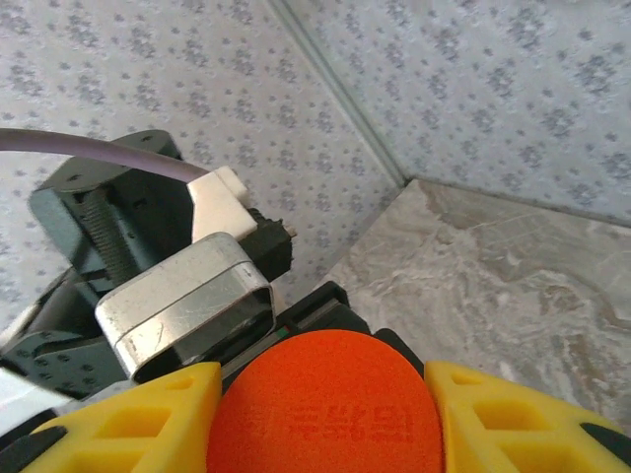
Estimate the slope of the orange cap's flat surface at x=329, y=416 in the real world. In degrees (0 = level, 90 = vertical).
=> 28°.
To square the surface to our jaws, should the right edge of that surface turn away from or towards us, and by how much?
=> Turn it away from us by 8°.
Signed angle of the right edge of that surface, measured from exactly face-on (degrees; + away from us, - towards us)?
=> -8
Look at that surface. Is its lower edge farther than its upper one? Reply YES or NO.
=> NO
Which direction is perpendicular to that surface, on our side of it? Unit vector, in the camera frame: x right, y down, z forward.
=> x=-0.15, y=-0.73, z=-0.66
